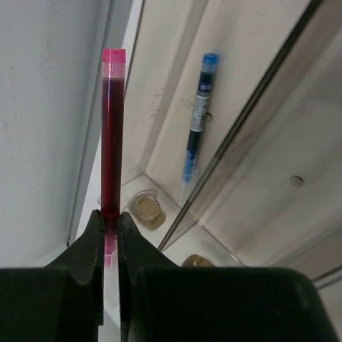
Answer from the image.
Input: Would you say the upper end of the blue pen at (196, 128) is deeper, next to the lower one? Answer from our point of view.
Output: no
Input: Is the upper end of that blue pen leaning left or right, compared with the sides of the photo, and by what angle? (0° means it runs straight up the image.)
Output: 11 deg right
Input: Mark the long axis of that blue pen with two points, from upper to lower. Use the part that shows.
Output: (211, 53) and (183, 197)
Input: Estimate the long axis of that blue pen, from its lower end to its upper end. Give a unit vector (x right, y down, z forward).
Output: (0.11, -0.77, -0.63)
